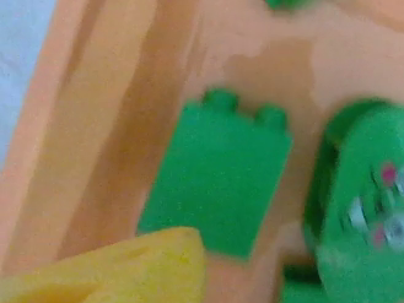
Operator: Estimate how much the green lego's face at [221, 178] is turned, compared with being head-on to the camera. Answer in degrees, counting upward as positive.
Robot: -12
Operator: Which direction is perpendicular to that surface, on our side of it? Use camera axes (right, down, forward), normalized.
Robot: (-0.12, 0.15, -0.98)
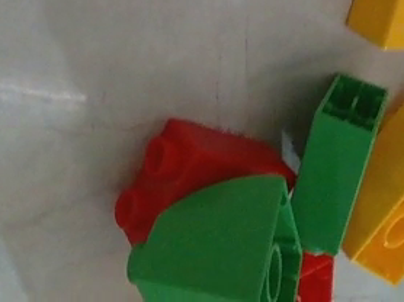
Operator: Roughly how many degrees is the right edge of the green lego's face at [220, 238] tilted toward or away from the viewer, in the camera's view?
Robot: Toward the viewer by 12°.
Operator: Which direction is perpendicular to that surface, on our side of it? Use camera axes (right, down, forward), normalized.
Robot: (-0.19, -0.68, -0.71)
